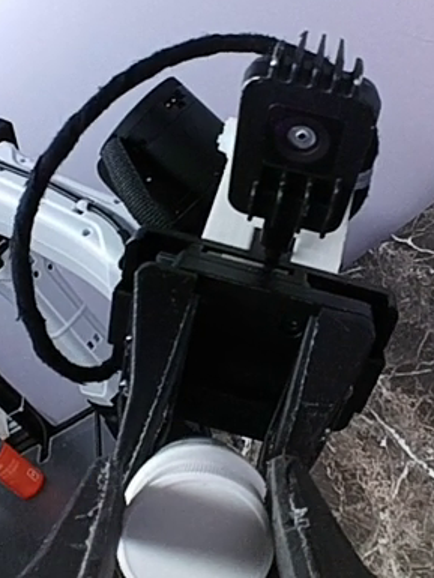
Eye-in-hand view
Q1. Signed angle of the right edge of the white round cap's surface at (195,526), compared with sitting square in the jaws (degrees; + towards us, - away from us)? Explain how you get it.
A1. Normal (right, down, forward): [0.03, -0.23, -0.97]
Line between the fingertips: [1.00, -0.01, 0.03]
Result: 0

